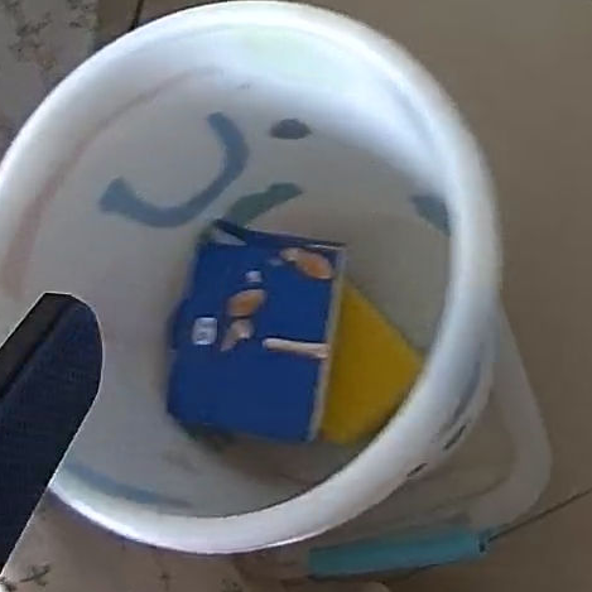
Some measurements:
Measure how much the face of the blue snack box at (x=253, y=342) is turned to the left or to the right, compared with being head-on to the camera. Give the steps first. Normal (right, down, forward): [-0.20, -0.25, -0.95]
Result: left by 15 degrees
